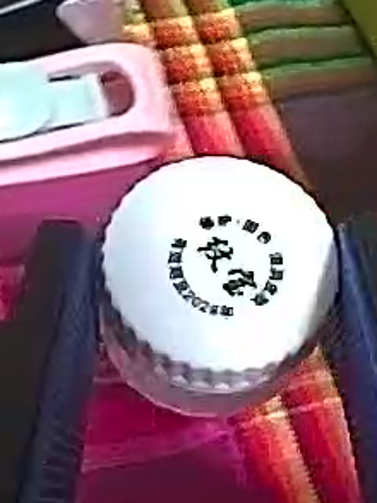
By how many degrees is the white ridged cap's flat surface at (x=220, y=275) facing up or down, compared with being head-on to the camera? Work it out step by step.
Normal (right, down, forward): x=0.06, y=-0.41, z=-0.91
Result: 23° up
